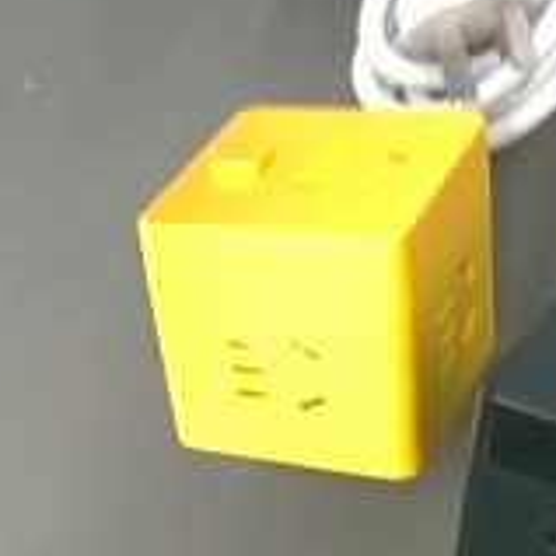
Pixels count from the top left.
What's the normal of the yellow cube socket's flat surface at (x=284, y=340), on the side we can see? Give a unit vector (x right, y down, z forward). x=-0.34, y=0.49, z=-0.80
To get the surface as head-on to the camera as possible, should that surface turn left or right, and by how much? Turn it right by 23 degrees.
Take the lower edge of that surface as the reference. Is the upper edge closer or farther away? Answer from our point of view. Closer.
